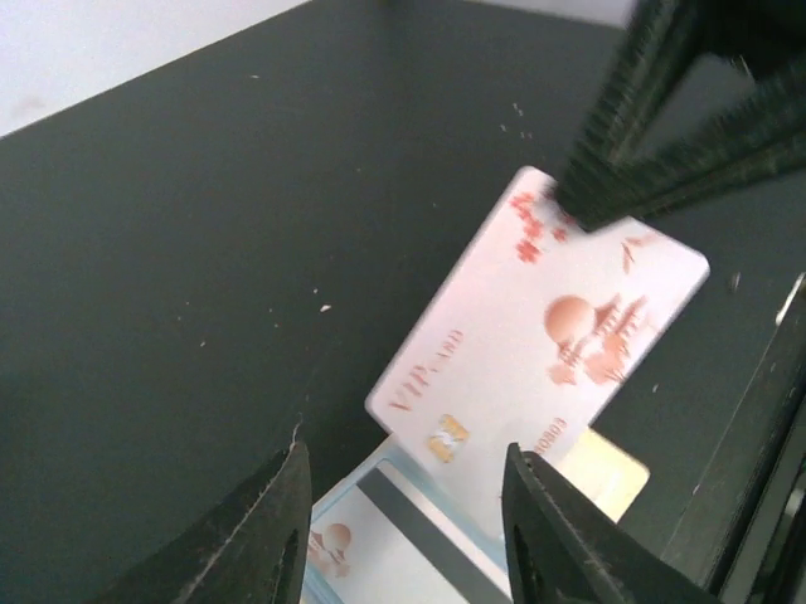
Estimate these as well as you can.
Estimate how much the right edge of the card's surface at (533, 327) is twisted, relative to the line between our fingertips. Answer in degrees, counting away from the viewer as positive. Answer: -30
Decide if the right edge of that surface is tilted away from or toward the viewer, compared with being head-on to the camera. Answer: toward
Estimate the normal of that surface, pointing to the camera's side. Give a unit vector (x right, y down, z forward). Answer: [-0.51, -0.13, -0.85]
